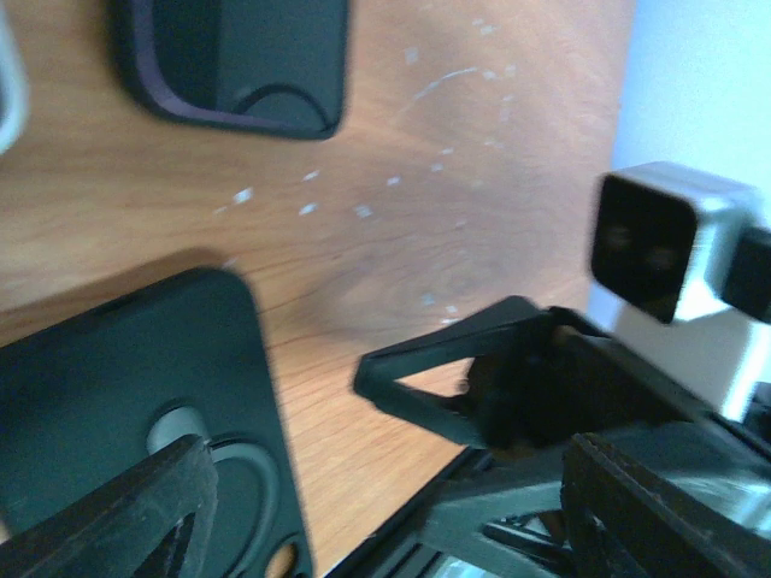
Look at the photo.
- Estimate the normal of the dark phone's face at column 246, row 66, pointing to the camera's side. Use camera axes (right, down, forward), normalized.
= x=0.83, y=0.17, z=-0.53
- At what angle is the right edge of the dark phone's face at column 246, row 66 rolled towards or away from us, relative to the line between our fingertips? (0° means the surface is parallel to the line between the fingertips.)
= 57 degrees away from us
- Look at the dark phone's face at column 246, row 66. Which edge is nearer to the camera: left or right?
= the left edge
